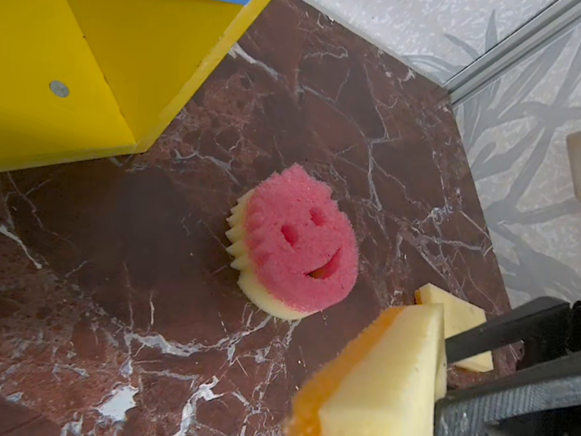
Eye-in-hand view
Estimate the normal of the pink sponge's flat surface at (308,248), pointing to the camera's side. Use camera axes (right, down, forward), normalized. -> x=0.62, y=-0.39, z=-0.68
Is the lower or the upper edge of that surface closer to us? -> lower
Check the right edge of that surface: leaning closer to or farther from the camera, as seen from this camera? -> farther
